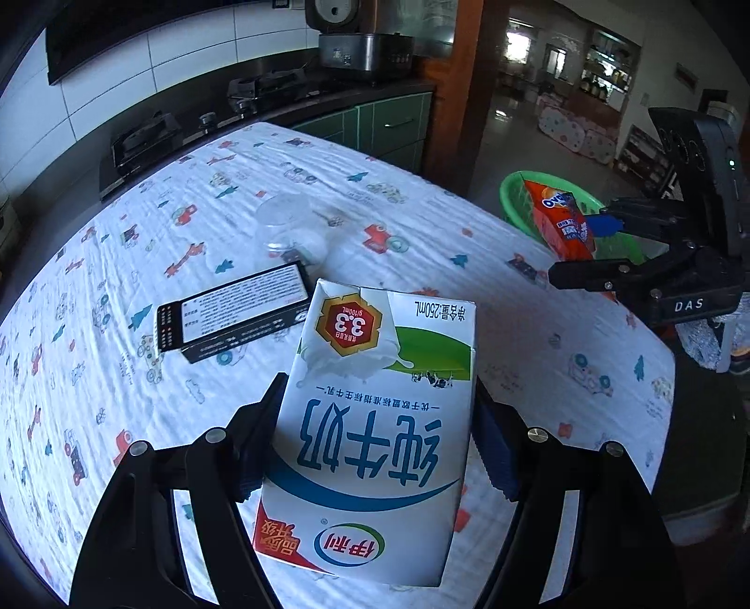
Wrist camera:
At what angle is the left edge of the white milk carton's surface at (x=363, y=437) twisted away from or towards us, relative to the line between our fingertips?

1° towards us

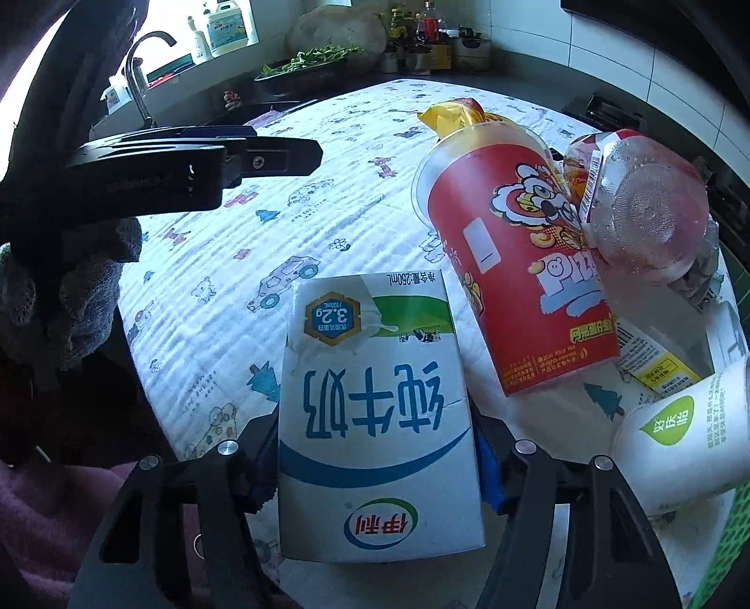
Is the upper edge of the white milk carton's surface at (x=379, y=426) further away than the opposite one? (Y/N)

Y

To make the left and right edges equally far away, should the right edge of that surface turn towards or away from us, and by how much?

turn it 3° away from us

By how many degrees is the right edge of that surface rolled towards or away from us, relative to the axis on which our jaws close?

4° towards us

